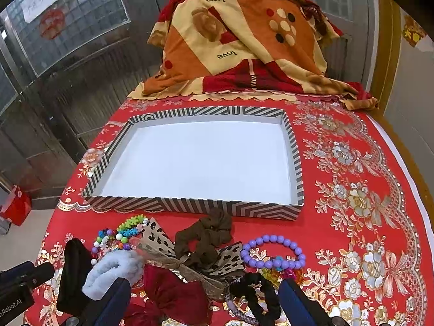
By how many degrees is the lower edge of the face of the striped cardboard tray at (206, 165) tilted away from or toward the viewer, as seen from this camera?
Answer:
toward by 45°
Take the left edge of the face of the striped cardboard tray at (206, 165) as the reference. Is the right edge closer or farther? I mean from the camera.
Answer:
closer
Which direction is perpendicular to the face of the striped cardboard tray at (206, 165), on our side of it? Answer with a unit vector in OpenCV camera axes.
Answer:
(-0.11, -0.70, -0.70)
